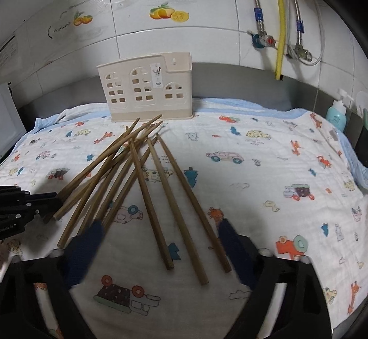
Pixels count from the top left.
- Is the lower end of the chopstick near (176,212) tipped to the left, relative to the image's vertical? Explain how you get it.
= Ends: lower (205,284); upper (147,139)
Result: no
